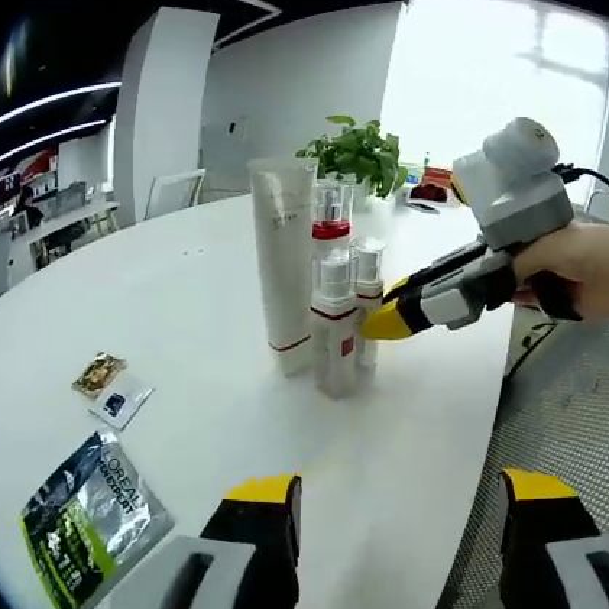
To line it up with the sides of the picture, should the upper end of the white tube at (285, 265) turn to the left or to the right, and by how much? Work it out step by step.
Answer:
Ends: upper (283, 157); lower (296, 373)
Result: turn it 4° to the right
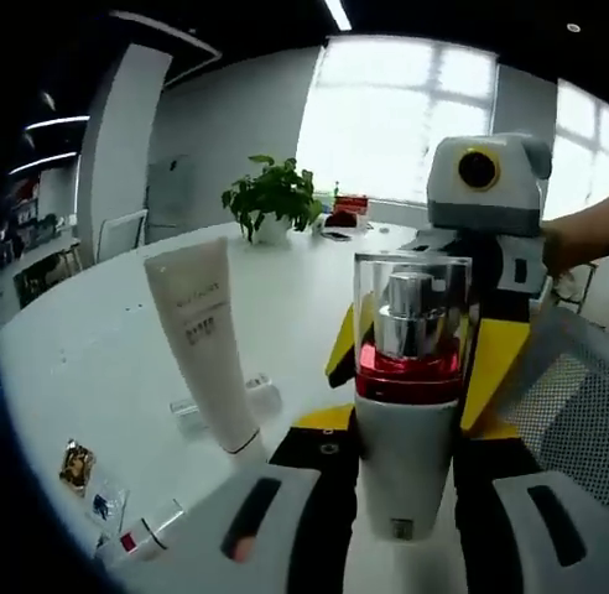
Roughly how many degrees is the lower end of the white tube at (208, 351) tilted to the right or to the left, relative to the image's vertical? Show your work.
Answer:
Ends: lower (243, 457); upper (197, 239)
Result: 12° to the right
